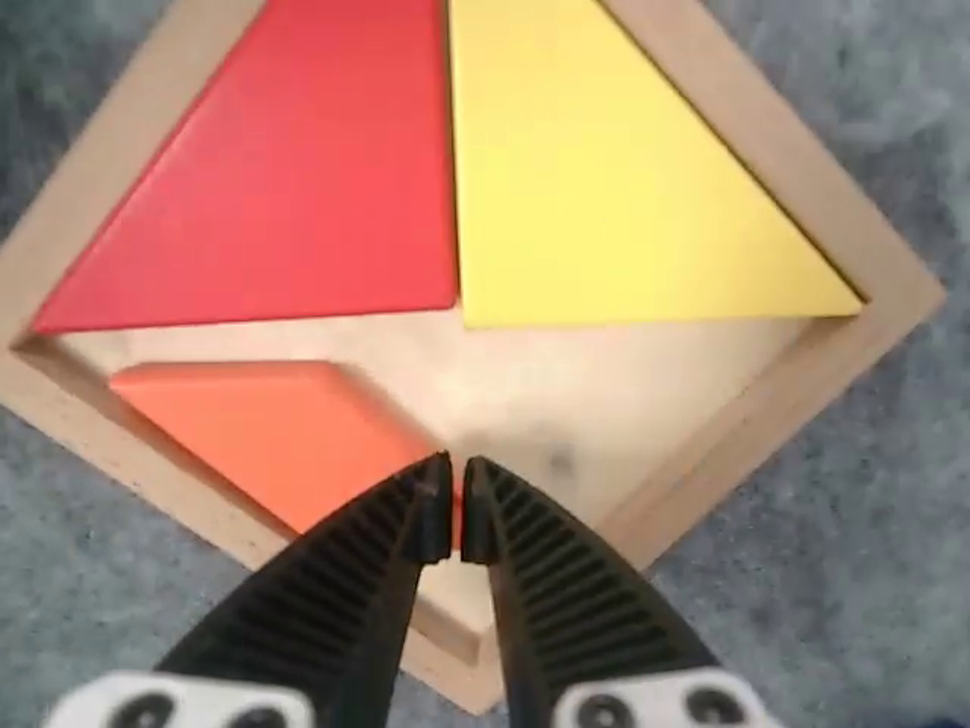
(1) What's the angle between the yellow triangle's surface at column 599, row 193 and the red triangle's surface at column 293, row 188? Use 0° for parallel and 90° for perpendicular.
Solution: 1°
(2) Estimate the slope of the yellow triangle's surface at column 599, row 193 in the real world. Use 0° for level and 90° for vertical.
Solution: 1°
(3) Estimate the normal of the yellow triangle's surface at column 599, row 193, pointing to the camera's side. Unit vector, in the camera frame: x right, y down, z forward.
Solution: x=0.06, y=0.34, z=-0.94
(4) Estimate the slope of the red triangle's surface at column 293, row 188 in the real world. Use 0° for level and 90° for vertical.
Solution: 1°
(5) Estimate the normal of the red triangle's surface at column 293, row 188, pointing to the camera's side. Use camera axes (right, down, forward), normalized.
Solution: x=0.05, y=0.32, z=-0.94
